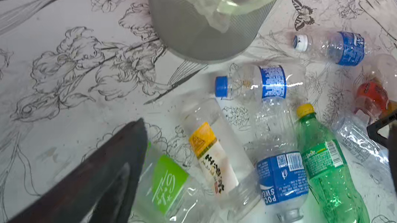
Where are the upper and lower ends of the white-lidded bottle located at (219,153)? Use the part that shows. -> (193,102) and (249,210)
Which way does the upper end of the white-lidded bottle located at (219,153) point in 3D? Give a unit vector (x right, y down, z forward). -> x=-0.51, y=-0.84, z=0.18
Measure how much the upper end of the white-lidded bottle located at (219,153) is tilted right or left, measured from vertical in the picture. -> 27° left
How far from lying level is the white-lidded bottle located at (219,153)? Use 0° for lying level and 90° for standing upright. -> 3°
